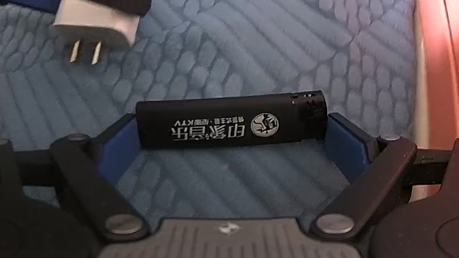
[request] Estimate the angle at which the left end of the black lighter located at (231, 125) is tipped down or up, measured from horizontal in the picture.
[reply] 4 degrees down
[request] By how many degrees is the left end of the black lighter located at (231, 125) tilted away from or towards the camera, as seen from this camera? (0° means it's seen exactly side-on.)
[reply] 0 degrees
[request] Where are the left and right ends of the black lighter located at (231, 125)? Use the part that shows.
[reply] (134, 130) and (328, 115)
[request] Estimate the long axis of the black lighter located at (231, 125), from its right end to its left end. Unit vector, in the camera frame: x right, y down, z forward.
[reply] [-1.00, 0.07, 0.01]
